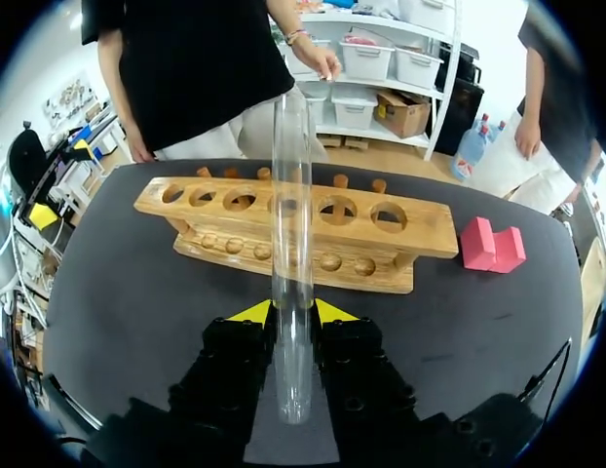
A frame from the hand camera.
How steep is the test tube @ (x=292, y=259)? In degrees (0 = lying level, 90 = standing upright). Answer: 24 deg
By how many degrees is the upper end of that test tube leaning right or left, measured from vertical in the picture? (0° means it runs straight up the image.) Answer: 0 deg
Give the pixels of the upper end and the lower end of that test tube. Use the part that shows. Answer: (x=293, y=93) and (x=294, y=423)
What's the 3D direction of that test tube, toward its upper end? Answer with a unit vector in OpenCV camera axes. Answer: [-0.01, -0.99, 0.11]
